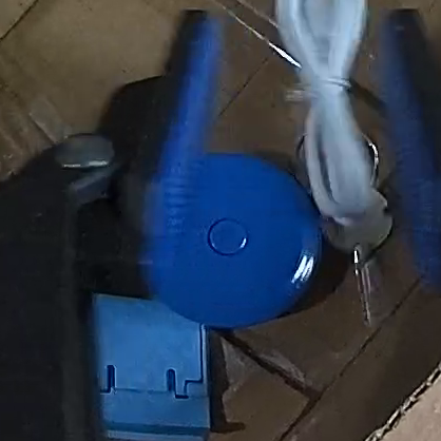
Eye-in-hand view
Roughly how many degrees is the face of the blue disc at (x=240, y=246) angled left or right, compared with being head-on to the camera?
4° left
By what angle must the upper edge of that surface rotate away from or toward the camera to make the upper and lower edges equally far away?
turn it 3° toward the camera
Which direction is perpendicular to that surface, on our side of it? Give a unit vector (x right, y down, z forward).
[-0.10, -0.08, -0.99]
